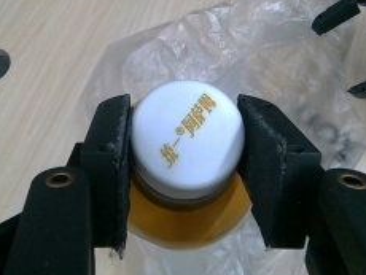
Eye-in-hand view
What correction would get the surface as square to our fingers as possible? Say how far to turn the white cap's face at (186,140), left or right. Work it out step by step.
Normal (right, down, forward): [0.09, -0.24, -0.97]
Fingers: [-0.08, -0.40, 0.91]
Result: Turn it left by 1 degree.
